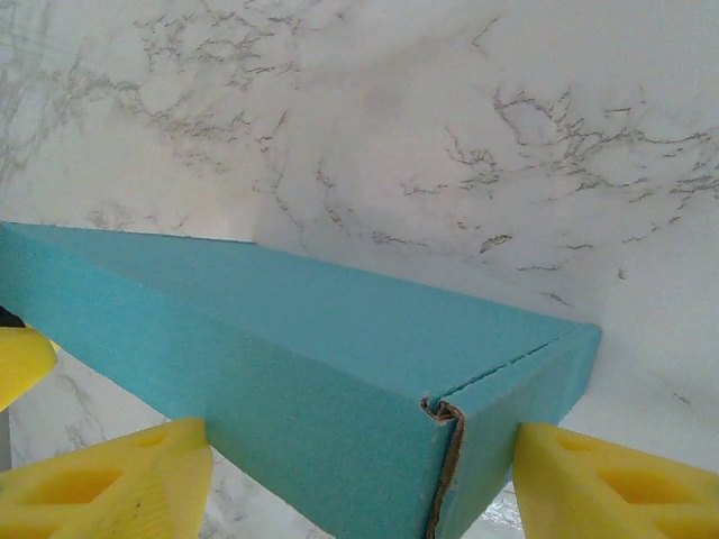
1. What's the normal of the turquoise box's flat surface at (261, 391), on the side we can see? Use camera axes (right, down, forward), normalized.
[-0.58, -0.01, -0.82]
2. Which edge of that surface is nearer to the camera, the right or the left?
right
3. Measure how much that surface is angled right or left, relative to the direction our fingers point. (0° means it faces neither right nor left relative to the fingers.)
37° left
